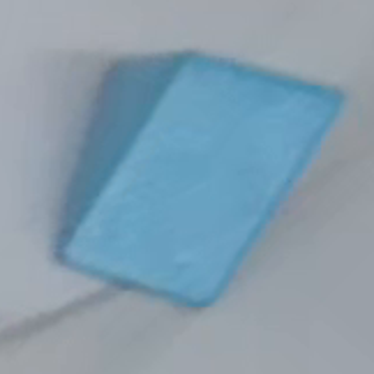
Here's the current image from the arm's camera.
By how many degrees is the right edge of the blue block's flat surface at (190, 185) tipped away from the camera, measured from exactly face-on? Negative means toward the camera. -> 18
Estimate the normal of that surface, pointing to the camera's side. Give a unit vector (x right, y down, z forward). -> [0.30, 0.03, -0.95]
